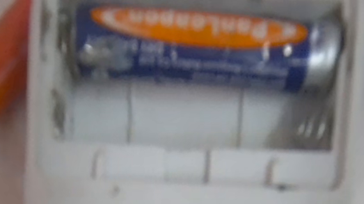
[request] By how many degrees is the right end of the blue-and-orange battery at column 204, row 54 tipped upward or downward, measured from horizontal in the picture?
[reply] down by 3°
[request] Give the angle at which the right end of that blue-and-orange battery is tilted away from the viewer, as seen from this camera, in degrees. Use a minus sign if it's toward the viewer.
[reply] 0
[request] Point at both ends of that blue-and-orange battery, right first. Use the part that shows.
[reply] column 340, row 62 and column 71, row 47
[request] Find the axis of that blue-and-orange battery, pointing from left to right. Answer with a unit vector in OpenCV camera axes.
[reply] (1.00, 0.06, -0.03)
